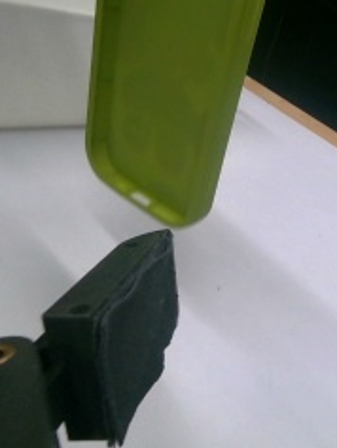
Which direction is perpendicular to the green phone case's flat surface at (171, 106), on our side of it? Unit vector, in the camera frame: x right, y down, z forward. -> [-0.71, 0.30, -0.64]
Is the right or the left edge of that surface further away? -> the left edge
